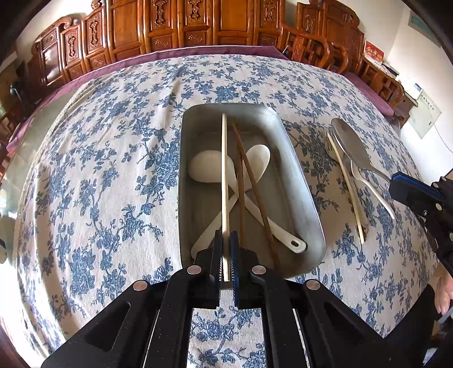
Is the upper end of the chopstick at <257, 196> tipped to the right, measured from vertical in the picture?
no
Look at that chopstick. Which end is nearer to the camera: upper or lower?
lower
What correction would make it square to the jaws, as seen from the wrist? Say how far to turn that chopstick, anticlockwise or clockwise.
turn it clockwise by 17 degrees
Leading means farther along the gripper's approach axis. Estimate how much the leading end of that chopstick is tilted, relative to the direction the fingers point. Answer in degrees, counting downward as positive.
-56
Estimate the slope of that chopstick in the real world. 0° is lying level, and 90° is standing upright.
8 degrees
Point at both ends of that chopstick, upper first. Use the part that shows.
<231, 121> and <279, 272>
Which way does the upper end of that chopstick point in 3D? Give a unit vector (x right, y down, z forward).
x=-0.25, y=-0.90, z=0.35
